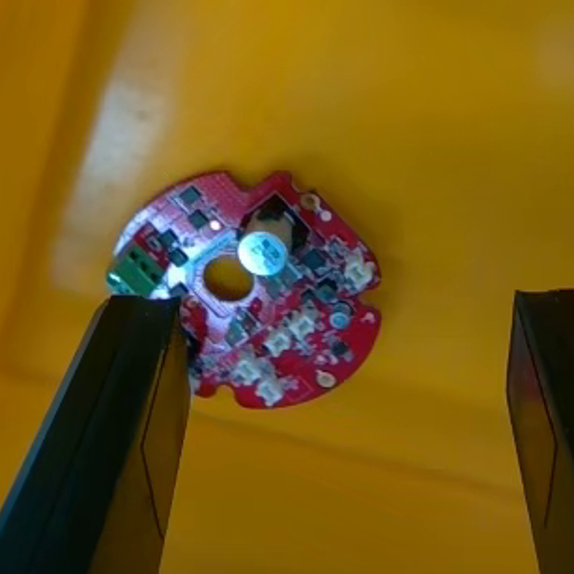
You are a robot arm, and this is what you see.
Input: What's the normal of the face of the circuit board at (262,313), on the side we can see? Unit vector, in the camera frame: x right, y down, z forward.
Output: x=-0.19, y=0.59, z=-0.79
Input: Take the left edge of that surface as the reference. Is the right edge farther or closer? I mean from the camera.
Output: Closer.
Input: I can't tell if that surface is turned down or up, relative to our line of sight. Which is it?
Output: Down.
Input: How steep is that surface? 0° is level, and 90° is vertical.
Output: 10°.
